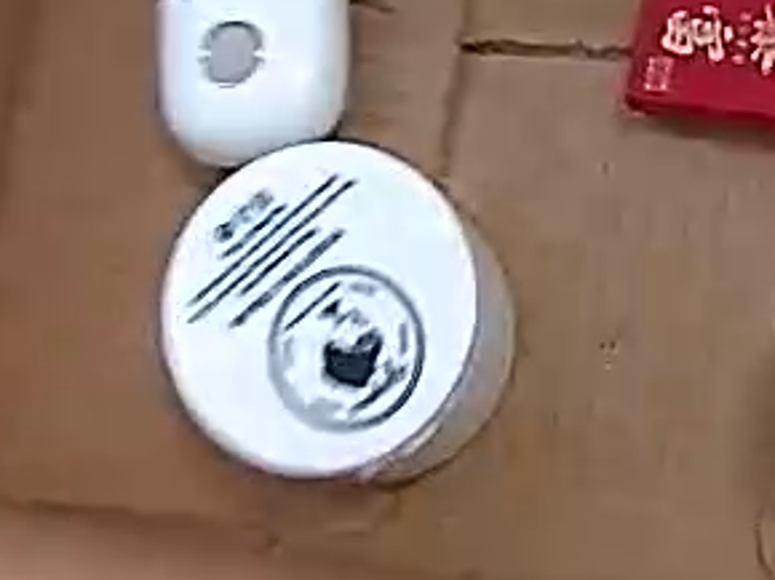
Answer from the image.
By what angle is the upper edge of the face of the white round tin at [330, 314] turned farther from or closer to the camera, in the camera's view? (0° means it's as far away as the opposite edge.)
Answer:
10 deg farther
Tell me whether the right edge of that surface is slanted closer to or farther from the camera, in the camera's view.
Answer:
closer
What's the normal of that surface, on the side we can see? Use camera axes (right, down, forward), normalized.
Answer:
[-0.28, -0.18, -0.94]
